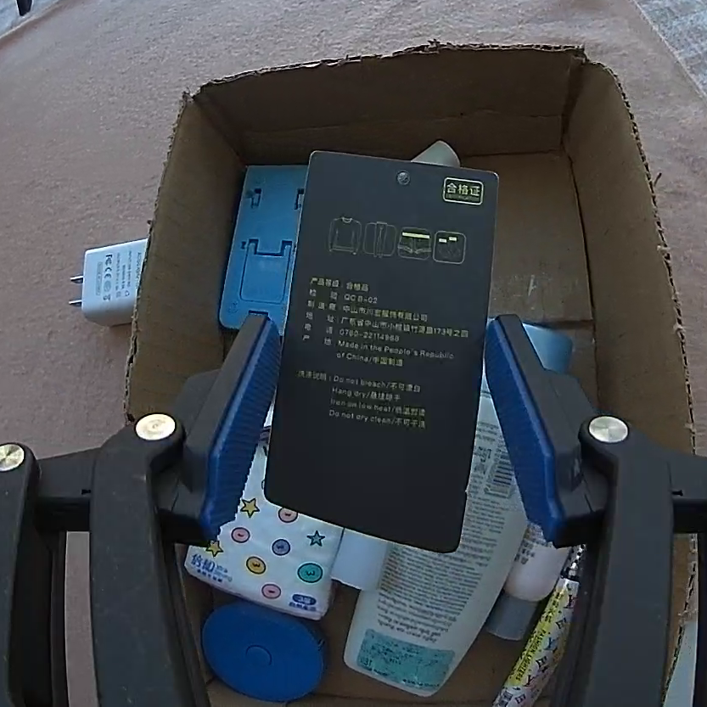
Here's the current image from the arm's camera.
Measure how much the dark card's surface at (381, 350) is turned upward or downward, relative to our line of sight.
1 degree down.
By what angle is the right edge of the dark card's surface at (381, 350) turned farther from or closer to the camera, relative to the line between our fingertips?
4 degrees closer.
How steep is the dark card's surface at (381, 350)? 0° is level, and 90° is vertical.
12 degrees.
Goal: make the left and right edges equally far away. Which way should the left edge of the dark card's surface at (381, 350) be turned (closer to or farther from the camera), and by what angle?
Turn it 3 degrees closer to the camera.
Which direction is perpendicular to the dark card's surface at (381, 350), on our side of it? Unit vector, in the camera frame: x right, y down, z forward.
(-0.11, 0.02, -0.99)
